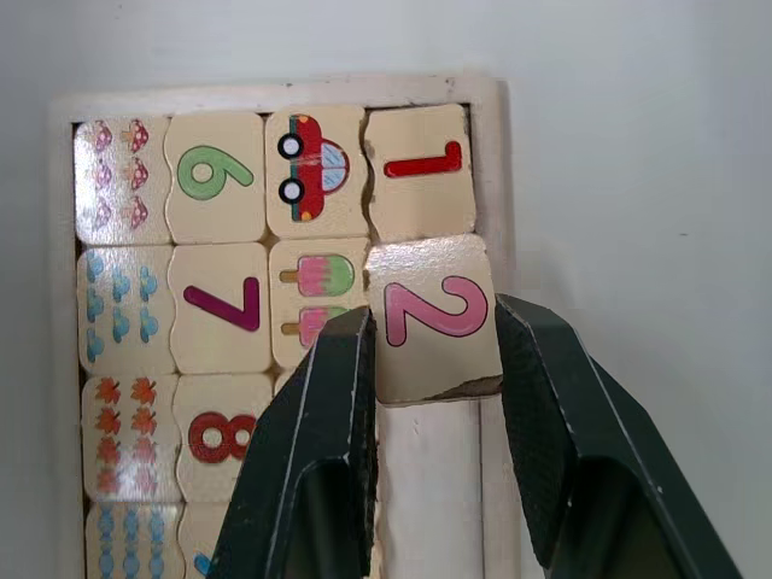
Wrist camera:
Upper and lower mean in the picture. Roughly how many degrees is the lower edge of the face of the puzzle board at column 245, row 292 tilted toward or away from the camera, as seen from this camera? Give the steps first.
Normal (right, down, forward): x=-0.02, y=0.04, z=-1.00
Result: Away by 3°.
